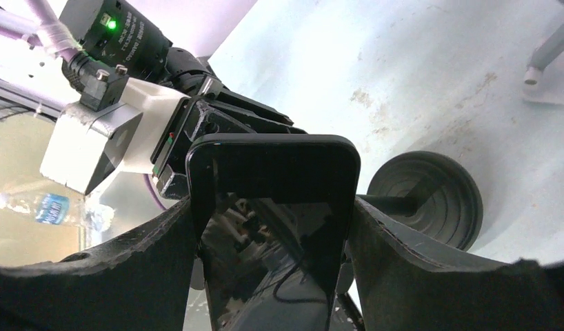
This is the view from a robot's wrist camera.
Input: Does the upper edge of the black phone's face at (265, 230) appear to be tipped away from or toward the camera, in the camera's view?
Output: toward
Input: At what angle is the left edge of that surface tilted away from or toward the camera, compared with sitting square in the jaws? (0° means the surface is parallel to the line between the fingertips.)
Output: 3° toward
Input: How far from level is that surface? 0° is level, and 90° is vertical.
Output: 60°
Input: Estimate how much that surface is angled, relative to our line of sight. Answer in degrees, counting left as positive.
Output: -1
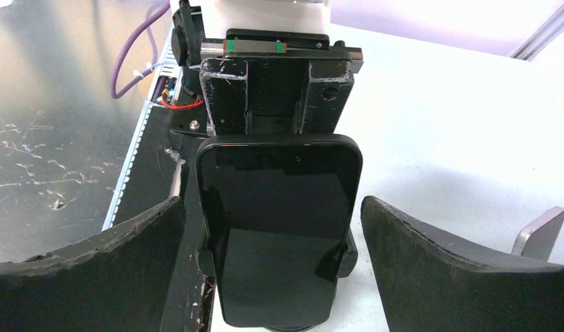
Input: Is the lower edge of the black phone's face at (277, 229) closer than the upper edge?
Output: no
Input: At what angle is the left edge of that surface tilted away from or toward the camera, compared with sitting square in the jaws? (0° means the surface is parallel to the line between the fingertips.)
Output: 2° toward
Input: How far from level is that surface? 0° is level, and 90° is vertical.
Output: 66°
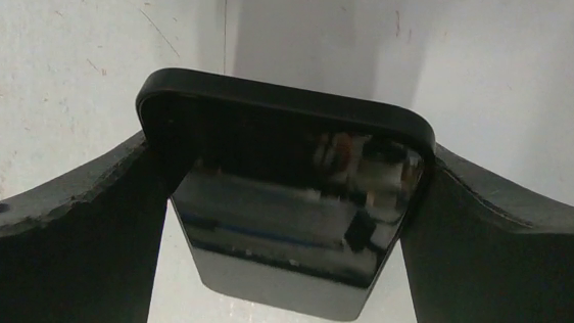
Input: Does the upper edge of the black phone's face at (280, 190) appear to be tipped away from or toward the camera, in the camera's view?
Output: toward
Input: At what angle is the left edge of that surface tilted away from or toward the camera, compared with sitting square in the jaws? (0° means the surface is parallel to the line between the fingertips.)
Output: 10° away
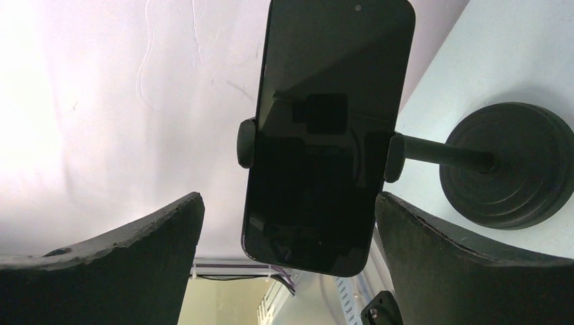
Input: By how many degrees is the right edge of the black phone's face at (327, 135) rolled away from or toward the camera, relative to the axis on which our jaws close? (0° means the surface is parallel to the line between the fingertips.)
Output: 4° toward
